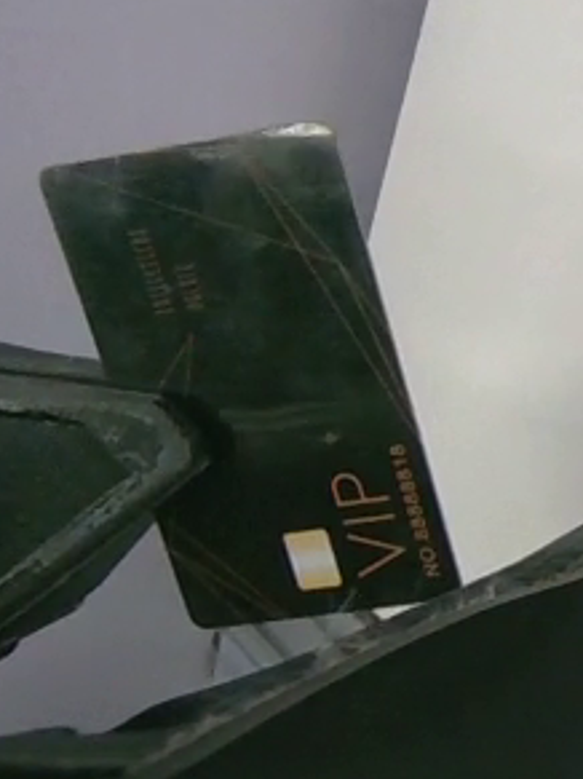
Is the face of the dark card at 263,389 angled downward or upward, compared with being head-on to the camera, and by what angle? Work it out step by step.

Normal (right, down, forward): (-0.55, 0.22, -0.81)
Result: Down by 15°

